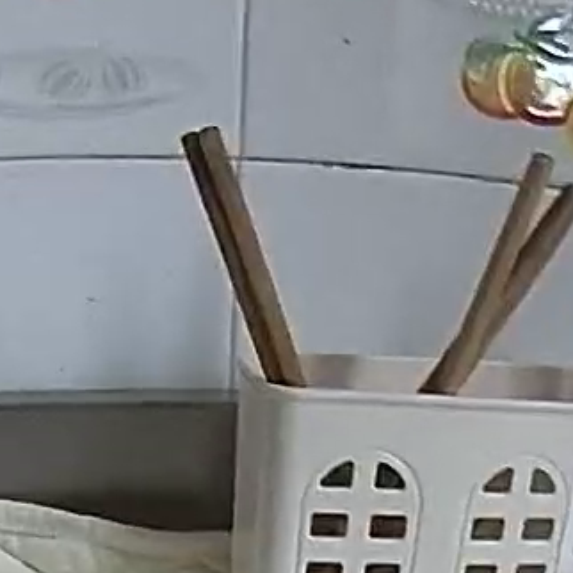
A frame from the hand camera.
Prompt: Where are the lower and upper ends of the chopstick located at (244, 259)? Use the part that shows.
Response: (289, 390) and (196, 129)

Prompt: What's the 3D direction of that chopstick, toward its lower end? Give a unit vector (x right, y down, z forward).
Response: [0.29, 0.90, 0.33]

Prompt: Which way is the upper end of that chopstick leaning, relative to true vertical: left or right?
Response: left

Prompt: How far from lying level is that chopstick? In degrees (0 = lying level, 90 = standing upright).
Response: 66 degrees

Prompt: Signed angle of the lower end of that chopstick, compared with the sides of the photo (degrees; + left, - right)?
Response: -20

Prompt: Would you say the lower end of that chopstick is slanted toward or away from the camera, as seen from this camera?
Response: away

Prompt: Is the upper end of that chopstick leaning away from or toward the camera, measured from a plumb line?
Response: toward

